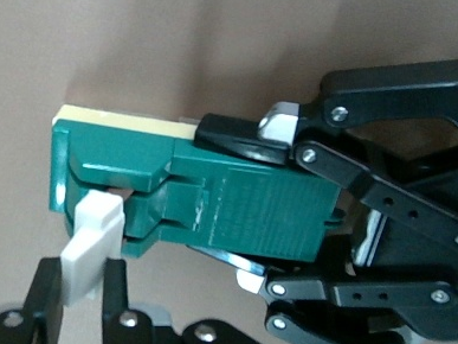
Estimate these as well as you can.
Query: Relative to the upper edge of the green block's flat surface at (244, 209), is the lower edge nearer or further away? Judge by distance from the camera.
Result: further away
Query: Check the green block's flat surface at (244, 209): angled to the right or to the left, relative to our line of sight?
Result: right
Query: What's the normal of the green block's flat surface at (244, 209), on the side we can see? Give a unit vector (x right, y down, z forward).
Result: (0.12, 0.48, -0.87)
